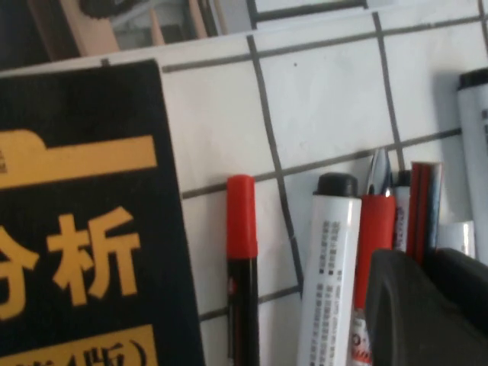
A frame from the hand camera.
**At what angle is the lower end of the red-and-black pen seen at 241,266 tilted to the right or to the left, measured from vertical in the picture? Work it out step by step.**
Ends: lower 244,365; upper 239,175
Result: Right by 2°.

